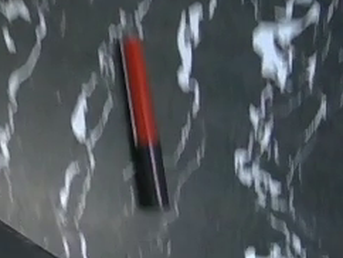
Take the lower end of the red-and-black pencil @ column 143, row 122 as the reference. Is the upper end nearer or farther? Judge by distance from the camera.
farther

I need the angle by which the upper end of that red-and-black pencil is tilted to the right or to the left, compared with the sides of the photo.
to the left by 8°

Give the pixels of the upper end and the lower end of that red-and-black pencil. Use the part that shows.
column 131, row 36 and column 155, row 209

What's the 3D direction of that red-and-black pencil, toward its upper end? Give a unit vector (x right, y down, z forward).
[-0.13, -0.98, 0.12]

